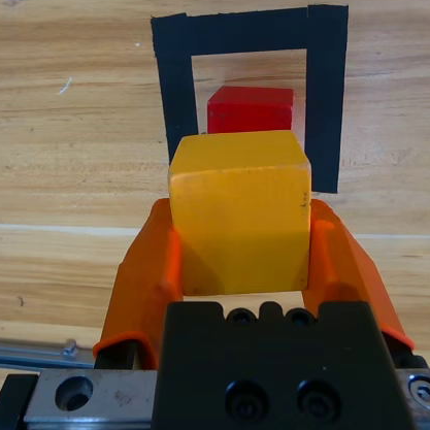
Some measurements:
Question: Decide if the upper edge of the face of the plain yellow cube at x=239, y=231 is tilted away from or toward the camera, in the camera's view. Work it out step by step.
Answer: Normal (right, down, forward): [-0.04, 0.46, -0.89]
Result: toward

